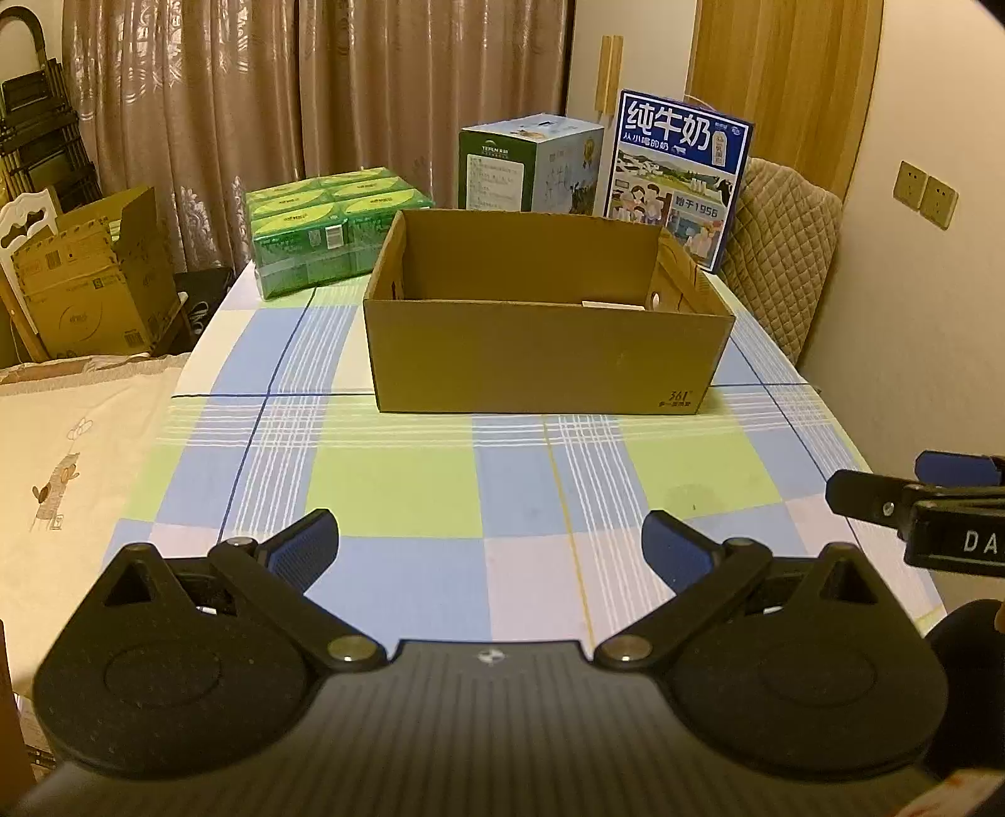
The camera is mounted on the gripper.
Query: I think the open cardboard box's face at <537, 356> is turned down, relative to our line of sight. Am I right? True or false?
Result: True.
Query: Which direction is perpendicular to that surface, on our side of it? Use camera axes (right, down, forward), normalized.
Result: (0.05, 0.71, -0.70)
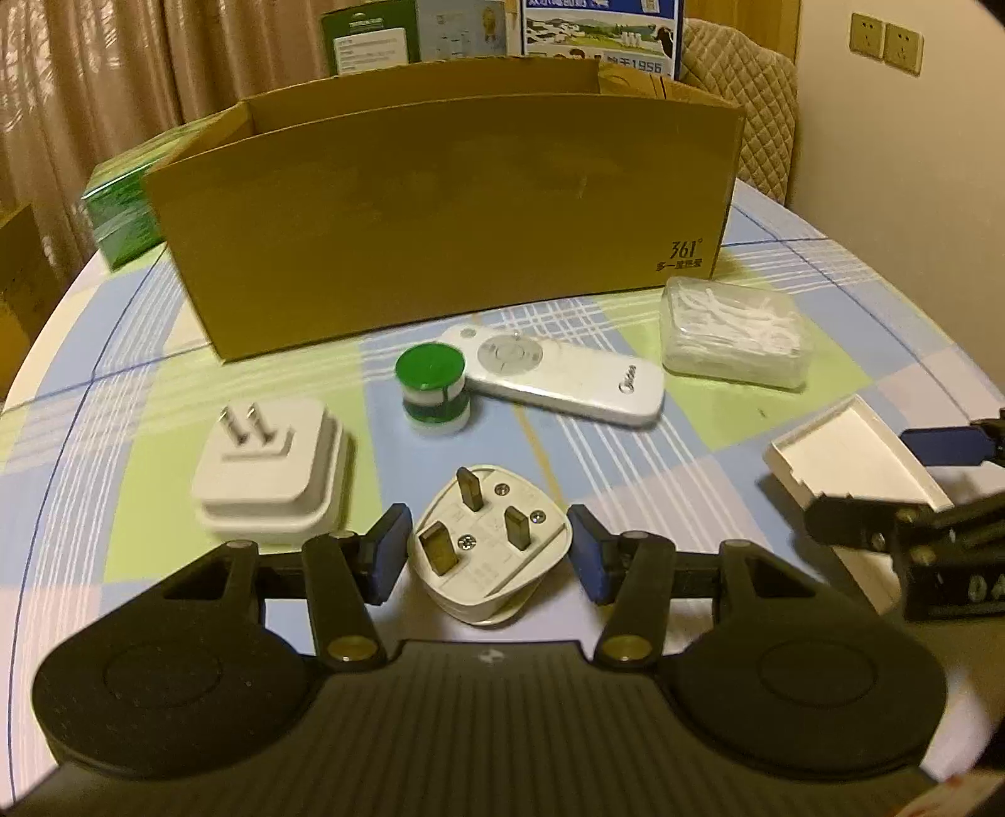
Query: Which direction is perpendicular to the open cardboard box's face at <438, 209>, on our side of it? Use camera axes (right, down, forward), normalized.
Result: (0.24, 0.74, -0.63)
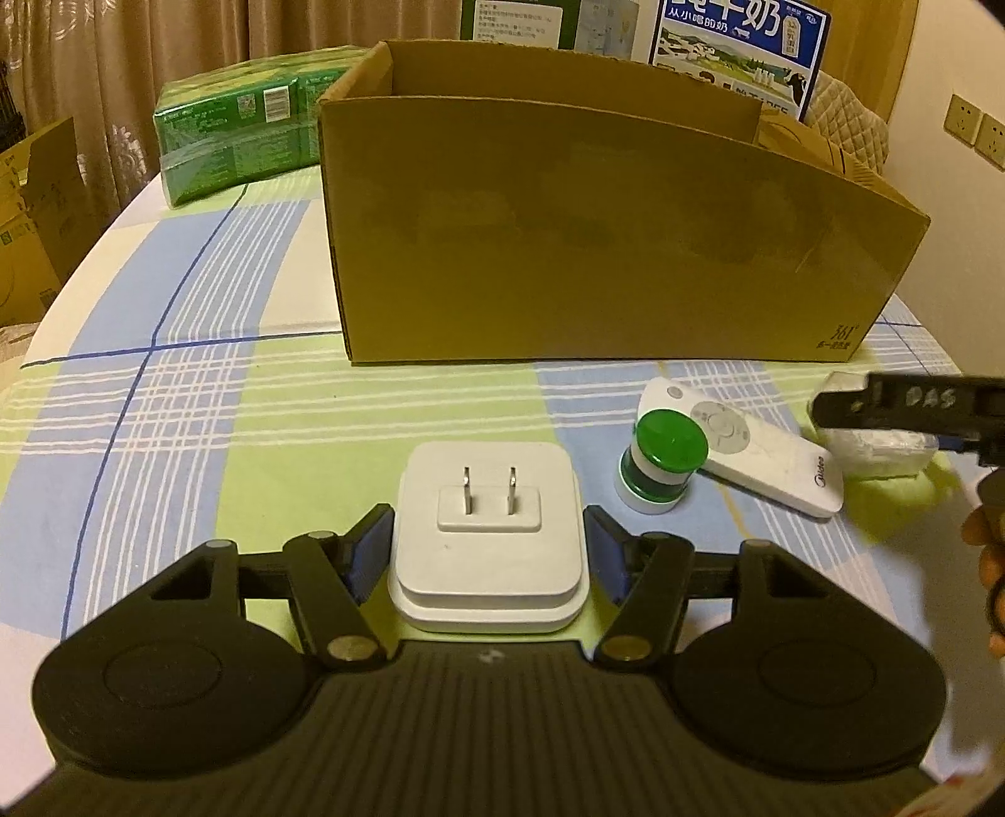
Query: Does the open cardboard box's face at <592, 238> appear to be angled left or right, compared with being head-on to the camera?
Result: Right.
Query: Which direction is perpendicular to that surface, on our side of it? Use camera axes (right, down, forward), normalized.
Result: (0.12, 0.78, -0.61)
